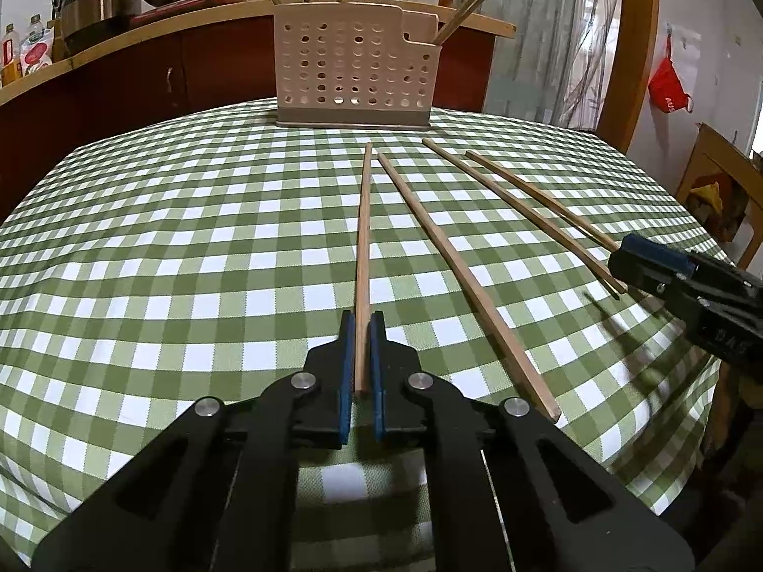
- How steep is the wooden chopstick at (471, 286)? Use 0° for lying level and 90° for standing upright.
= 1°
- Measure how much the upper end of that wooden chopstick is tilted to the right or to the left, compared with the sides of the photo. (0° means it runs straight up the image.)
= to the left by 33°
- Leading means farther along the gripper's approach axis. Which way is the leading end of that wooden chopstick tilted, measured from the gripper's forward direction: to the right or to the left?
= to the left
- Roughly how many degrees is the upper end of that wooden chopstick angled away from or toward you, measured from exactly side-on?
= away from me by 42°
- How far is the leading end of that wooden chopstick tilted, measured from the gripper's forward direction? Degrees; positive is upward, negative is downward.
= 25
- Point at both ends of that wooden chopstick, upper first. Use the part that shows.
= (377, 154) and (552, 423)
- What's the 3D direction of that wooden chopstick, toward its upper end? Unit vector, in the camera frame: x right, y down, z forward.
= x=-0.30, y=-0.72, z=0.63
